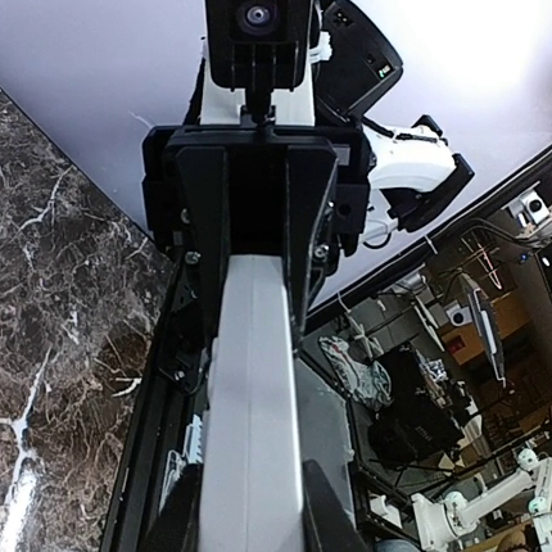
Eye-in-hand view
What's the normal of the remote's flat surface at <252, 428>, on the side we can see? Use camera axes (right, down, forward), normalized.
(0.05, -0.84, -0.53)
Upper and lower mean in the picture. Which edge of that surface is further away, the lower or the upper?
The upper edge
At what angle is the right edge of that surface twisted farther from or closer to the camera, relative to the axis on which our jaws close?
2° farther from the camera
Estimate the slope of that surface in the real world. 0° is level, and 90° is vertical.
49°
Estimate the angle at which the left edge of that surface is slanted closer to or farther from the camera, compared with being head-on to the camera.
2° closer to the camera
